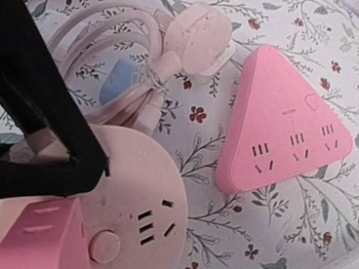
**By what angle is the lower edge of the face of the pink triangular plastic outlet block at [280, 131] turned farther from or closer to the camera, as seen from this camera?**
Closer by 16 degrees.

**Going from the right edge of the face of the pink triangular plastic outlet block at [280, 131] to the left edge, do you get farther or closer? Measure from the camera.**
Closer.

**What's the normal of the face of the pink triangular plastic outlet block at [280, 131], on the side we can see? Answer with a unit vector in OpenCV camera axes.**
[0.31, -0.21, -0.93]

